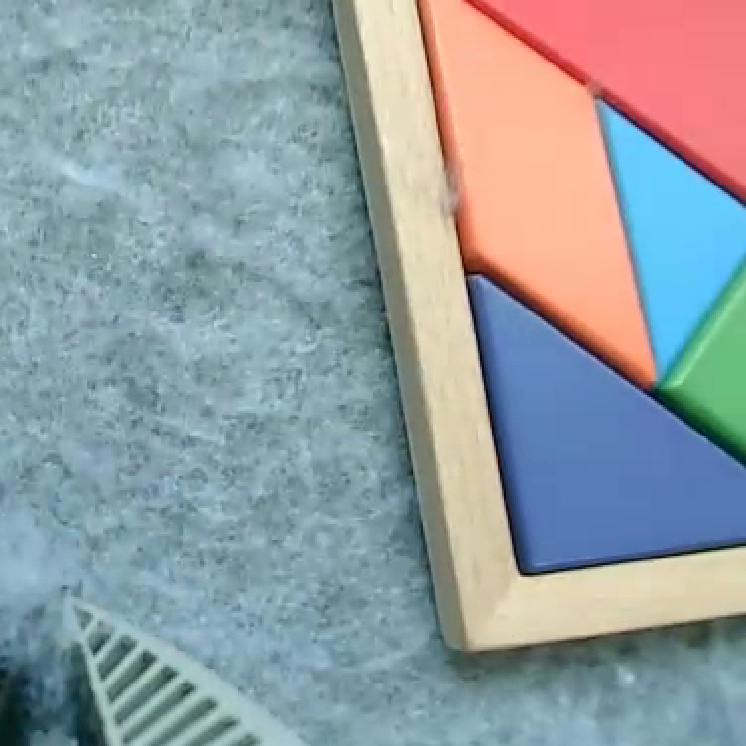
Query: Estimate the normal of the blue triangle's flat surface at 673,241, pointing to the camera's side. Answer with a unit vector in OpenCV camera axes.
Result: x=0.31, y=-0.26, z=-0.91
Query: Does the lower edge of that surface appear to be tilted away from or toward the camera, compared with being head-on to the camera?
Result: Toward.
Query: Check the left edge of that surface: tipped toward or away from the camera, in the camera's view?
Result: Toward.
